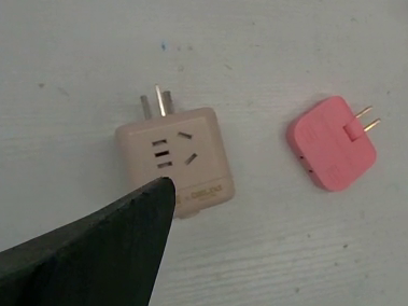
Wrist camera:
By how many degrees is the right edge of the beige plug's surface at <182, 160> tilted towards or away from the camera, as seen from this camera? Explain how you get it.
Normal (right, down, forward): [0.18, -0.04, -0.98]
Result: 8 degrees away from the camera
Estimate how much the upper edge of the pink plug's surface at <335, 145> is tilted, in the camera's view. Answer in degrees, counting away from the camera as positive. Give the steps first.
Normal (right, down, forward): [0.17, -0.03, -0.99]
Result: 3
